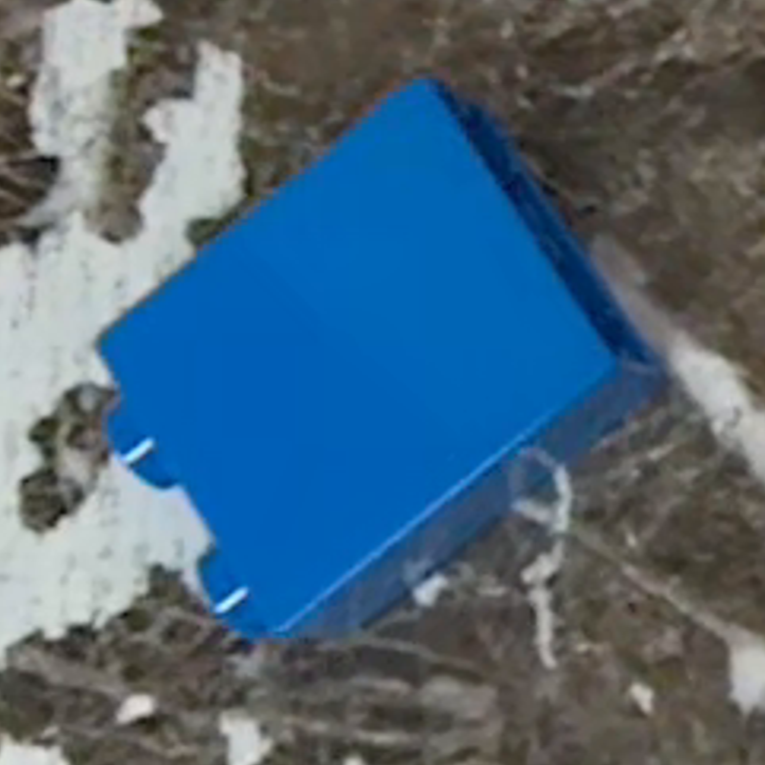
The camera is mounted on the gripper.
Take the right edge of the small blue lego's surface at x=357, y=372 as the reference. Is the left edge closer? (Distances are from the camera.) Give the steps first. Normal (right, down, forward): x=-0.41, y=-0.07, z=-0.91
Result: No
